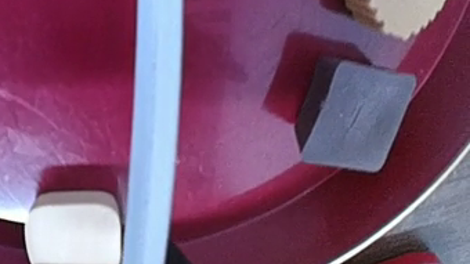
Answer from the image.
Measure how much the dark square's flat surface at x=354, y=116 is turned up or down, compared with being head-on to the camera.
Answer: 26 deg down
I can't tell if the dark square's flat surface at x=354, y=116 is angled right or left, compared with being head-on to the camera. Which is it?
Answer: right
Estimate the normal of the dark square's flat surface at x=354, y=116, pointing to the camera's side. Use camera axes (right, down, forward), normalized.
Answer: (0.25, 0.42, -0.87)
